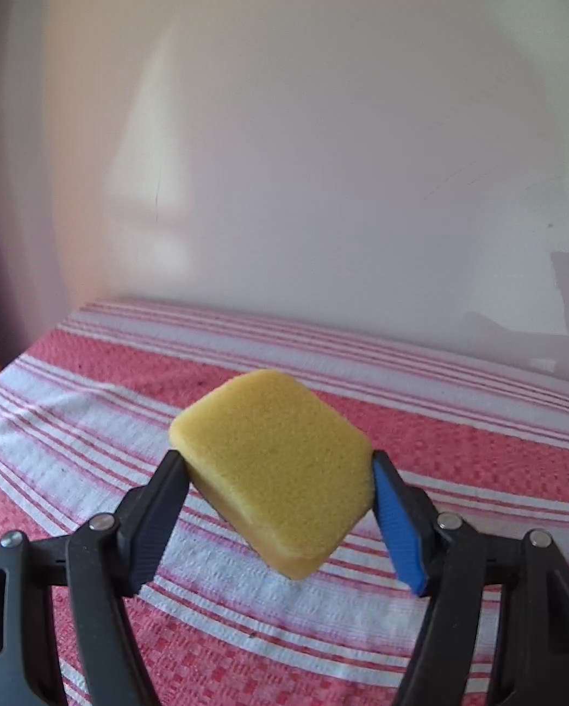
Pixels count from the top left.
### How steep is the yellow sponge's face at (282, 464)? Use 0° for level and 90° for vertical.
17 deg

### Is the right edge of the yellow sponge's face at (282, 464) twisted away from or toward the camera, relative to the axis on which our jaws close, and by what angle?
Away from the camera by 4 deg

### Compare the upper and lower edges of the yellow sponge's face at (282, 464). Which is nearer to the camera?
The lower edge

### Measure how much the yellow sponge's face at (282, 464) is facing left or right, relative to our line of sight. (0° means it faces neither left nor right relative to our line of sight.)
Right by 7 deg

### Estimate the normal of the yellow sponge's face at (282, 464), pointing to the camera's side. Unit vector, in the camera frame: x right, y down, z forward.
[0.11, -0.64, -0.76]

